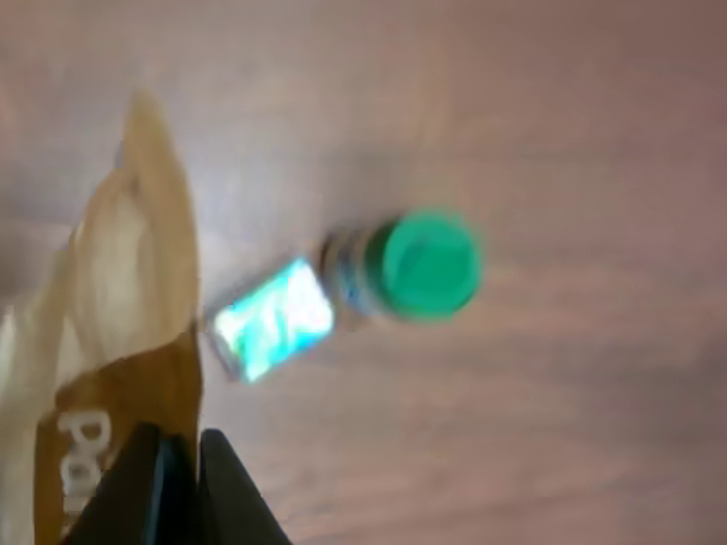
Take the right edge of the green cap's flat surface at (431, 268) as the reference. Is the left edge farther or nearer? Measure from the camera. nearer
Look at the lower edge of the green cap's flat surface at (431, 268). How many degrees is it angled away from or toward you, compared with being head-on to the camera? 3° toward
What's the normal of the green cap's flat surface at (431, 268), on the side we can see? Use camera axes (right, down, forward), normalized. x=0.46, y=-0.04, z=-0.88
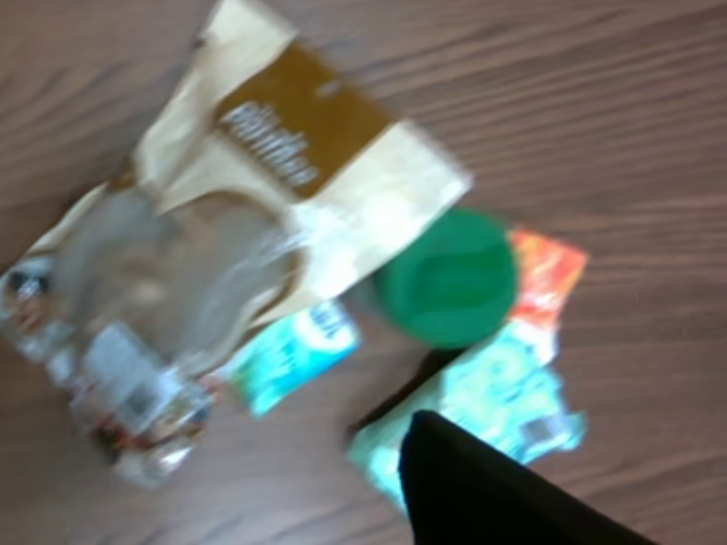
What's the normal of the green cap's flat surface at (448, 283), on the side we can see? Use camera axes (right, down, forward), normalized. x=0.32, y=0.12, z=-0.94
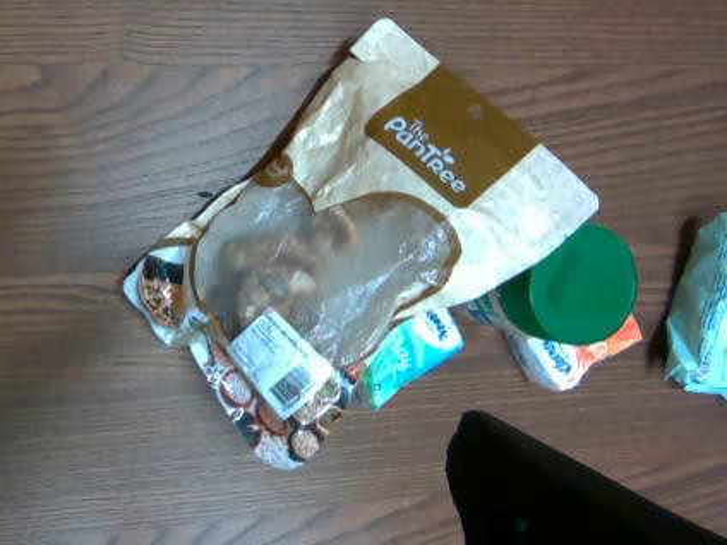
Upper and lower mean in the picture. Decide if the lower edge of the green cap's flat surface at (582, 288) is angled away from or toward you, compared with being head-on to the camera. away
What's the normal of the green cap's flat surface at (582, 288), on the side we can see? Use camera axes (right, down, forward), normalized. x=0.42, y=0.09, z=-0.90
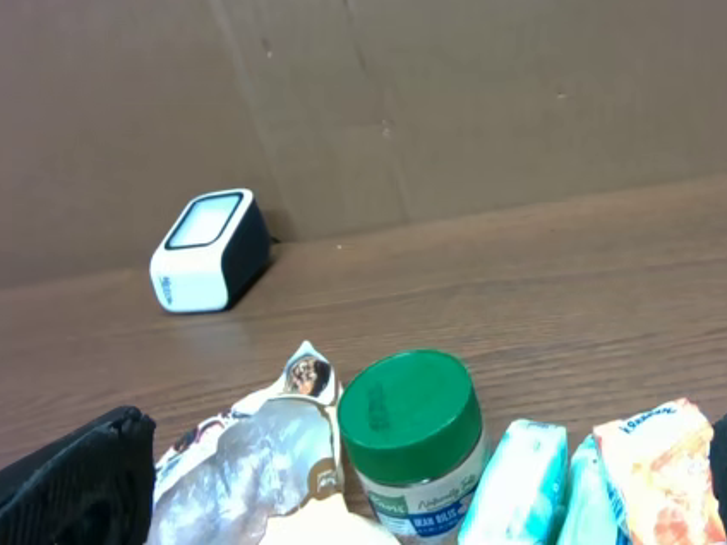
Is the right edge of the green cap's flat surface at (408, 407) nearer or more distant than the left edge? nearer
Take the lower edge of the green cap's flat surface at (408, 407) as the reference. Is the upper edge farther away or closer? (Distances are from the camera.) farther away
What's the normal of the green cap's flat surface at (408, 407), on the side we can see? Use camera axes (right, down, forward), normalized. x=-0.31, y=-0.84, z=-0.45
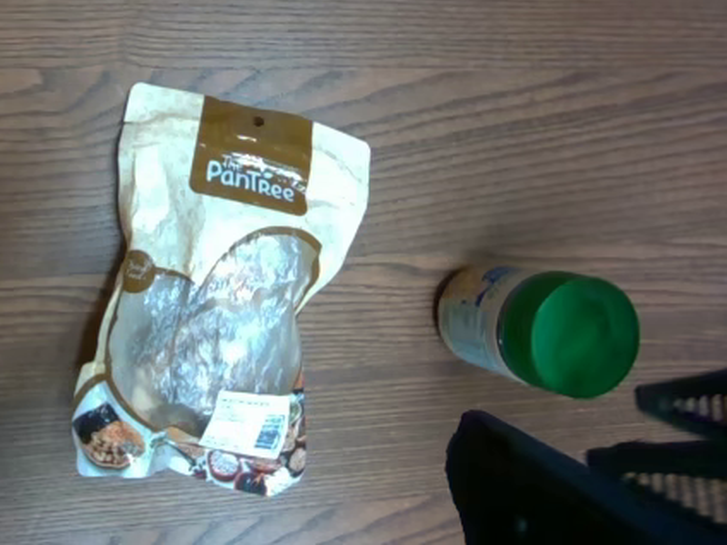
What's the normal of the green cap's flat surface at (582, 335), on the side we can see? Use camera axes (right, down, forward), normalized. x=0.06, y=-0.02, z=-1.00
